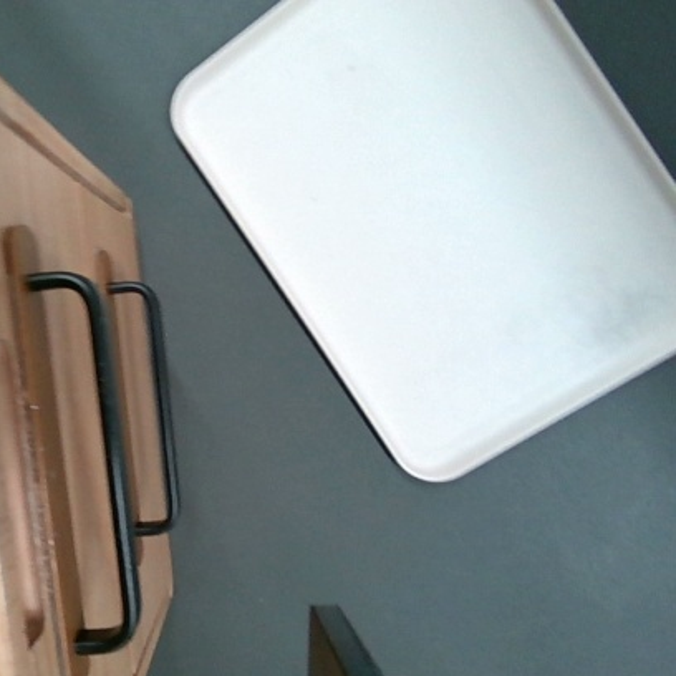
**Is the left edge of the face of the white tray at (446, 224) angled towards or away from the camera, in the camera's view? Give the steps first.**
Normal (right, down, forward): x=0.11, y=0.04, z=-0.99
Result: Towards

